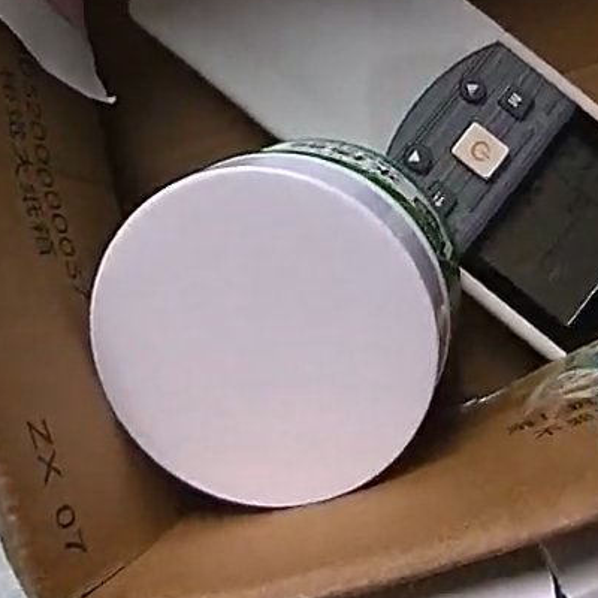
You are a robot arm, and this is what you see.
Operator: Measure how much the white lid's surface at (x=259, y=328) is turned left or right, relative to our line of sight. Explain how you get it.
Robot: Normal (right, down, forward): (-0.21, 0.24, -0.95)
Result: Left by 15 degrees.
